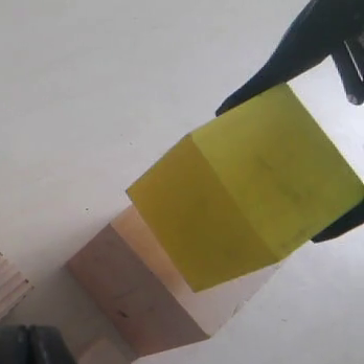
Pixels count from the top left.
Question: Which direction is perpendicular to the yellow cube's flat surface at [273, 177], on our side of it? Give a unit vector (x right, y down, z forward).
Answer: [0.25, -0.26, -0.93]

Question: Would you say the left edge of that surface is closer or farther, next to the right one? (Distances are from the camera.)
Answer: closer

